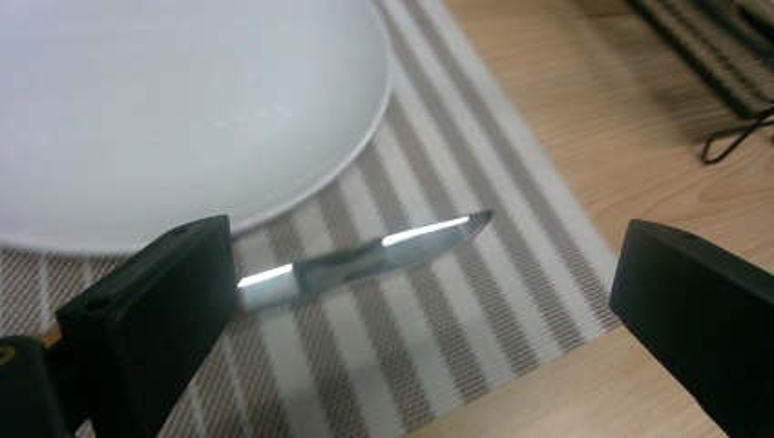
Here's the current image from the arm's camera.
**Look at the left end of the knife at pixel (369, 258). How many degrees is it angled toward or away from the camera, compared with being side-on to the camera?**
19 degrees toward.

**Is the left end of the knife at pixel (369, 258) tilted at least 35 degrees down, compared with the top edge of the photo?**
No.

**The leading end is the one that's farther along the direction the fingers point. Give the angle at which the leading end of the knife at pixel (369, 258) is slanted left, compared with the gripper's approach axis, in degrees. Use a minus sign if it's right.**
-66

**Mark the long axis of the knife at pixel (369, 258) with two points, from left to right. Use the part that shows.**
(239, 297) and (494, 221)

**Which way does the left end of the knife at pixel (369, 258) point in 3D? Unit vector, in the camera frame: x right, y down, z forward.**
[-0.90, 0.24, -0.35]

